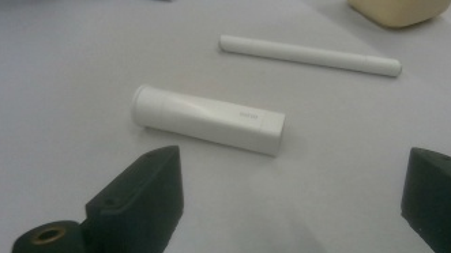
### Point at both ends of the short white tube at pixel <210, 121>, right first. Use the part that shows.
<281, 136> and <132, 104>

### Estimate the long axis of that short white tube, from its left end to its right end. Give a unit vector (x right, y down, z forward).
[0.95, 0.20, -0.24]

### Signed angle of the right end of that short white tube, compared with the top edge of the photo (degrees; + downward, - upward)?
12

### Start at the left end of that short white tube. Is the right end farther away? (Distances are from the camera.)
nope

